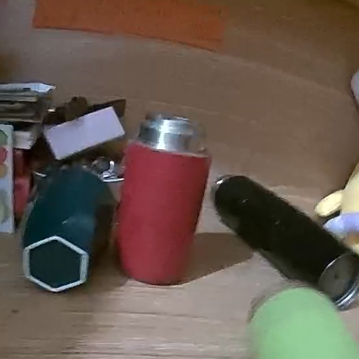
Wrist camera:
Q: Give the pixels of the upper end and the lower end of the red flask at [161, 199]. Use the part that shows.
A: [172, 115] and [149, 284]
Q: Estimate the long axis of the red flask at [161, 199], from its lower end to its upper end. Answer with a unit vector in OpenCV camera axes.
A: (0.16, -0.97, -0.20)
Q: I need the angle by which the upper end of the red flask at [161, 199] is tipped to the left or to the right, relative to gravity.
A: To the left by 2 deg.
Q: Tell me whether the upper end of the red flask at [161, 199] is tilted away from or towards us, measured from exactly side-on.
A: Towards us.
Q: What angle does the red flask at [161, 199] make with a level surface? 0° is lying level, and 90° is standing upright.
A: 88 deg.
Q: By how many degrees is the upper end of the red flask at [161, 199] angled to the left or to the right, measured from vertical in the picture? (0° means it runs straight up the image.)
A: To the right by 8 deg.
